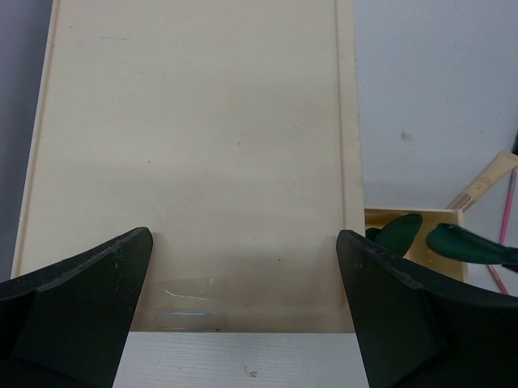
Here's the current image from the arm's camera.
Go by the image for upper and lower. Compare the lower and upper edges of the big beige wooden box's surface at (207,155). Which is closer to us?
The lower edge

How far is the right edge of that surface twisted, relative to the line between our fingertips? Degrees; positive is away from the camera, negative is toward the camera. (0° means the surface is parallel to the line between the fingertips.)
1

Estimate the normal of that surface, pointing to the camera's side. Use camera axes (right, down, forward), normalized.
x=0.03, y=-0.18, z=-0.98

